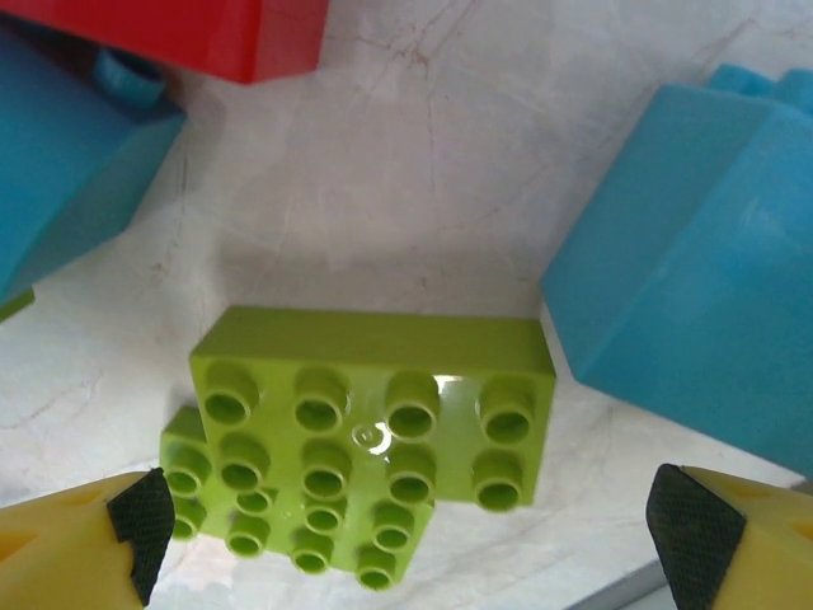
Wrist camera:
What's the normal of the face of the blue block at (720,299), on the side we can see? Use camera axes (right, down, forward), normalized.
x=-0.10, y=0.45, z=-0.89
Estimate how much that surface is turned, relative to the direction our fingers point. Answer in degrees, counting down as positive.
1
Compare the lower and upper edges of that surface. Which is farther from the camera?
lower
